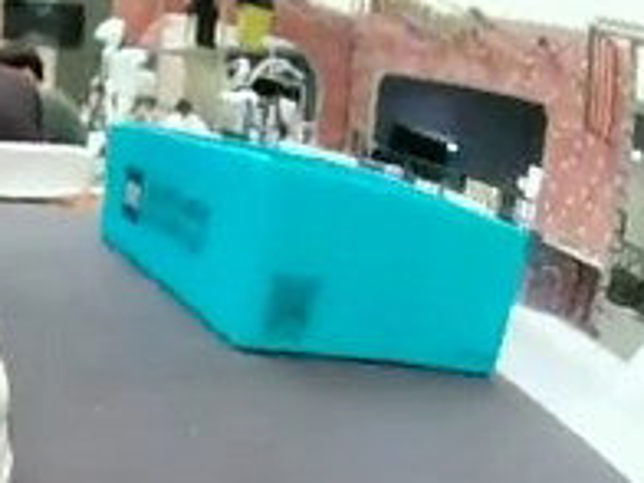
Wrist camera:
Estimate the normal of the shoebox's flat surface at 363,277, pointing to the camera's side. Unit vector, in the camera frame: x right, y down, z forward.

(0.55, 0.23, -0.80)

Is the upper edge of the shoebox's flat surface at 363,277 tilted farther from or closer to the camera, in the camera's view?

closer

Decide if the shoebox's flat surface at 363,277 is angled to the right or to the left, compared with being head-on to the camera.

right

